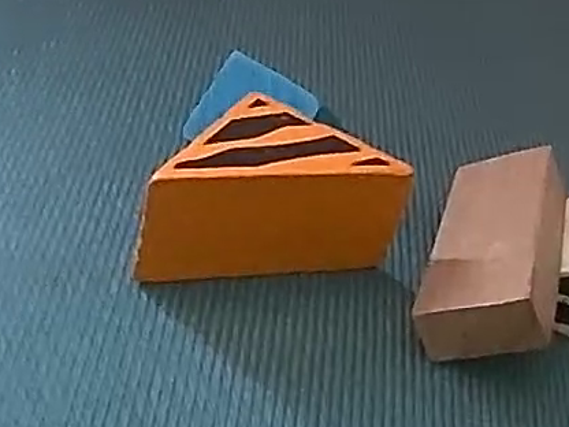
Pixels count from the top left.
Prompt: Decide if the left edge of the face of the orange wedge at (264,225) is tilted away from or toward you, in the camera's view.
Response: Toward me

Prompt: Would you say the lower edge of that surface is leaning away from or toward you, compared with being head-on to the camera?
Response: Away from me

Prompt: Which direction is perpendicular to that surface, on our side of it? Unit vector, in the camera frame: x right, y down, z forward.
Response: x=0.29, y=0.65, z=-0.71

